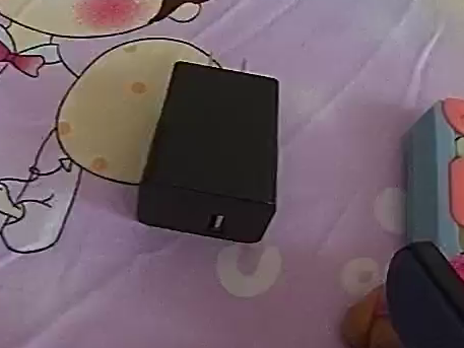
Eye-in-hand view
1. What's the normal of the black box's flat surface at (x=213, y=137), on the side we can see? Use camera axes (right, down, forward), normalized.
(0.16, -0.52, -0.84)
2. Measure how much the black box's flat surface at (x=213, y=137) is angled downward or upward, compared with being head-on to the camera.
35 degrees upward
